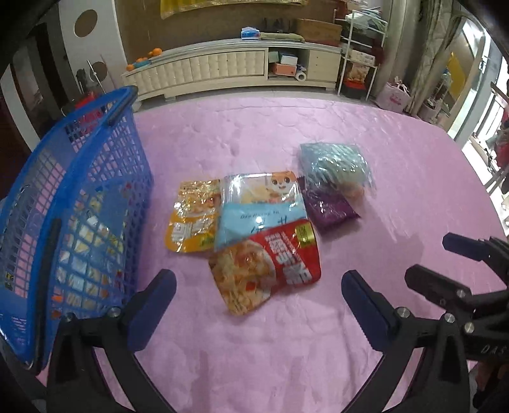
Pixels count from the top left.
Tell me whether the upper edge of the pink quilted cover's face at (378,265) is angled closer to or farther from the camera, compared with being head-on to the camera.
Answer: farther
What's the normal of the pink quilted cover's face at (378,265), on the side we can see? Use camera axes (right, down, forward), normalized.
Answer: [-0.01, -0.56, -0.83]
